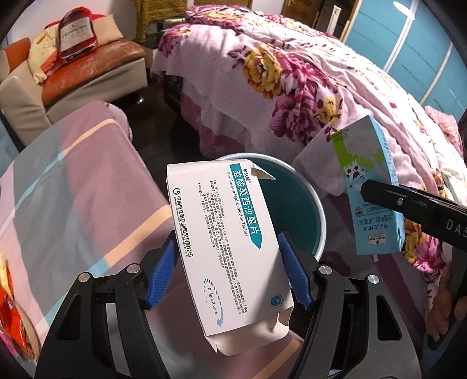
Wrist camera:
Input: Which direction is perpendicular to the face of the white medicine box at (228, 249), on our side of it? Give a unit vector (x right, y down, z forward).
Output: x=0.18, y=-0.40, z=-0.90
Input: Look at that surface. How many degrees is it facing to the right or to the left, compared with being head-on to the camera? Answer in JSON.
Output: {"direction": "right", "degrees": 9}
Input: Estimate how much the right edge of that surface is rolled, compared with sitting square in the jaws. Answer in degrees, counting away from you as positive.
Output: 8
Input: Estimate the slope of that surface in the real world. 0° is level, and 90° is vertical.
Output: 5 degrees
